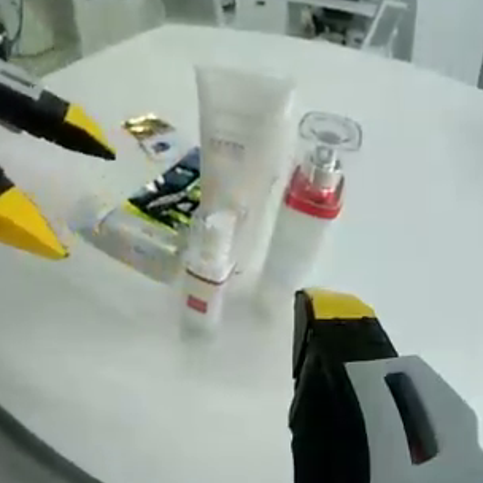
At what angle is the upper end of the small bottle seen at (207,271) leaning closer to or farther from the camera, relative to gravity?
10 deg farther
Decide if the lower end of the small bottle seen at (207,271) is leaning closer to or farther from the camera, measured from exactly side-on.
farther
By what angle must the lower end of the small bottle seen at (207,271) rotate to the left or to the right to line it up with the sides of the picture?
turn it 7 deg right
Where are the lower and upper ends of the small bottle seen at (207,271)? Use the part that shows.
(198,332) and (213,209)
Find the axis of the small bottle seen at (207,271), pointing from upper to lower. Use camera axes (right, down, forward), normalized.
[-0.11, 0.79, 0.60]
